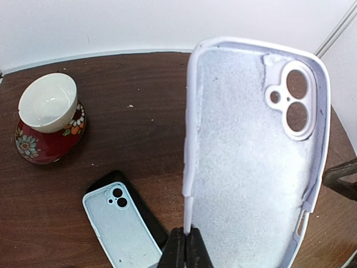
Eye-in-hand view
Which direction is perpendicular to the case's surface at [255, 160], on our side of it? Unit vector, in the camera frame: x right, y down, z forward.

x=-0.02, y=0.14, z=-0.99

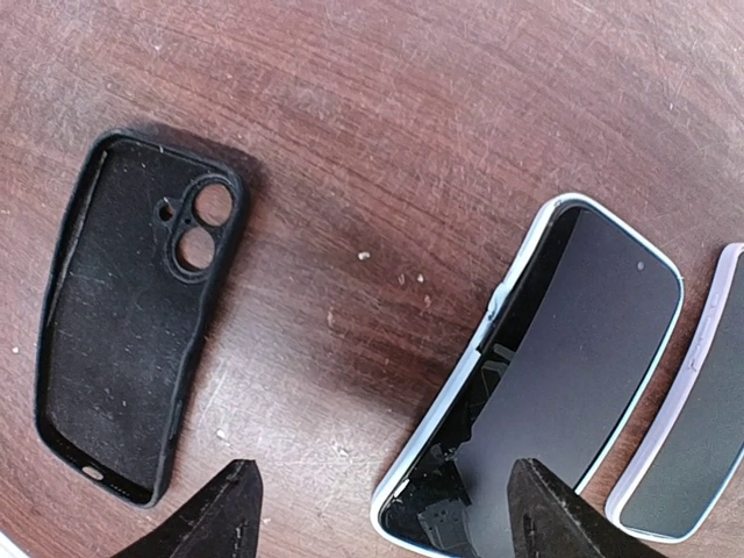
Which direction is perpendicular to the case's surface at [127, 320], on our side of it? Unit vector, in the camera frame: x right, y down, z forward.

x=0.00, y=0.04, z=-1.00

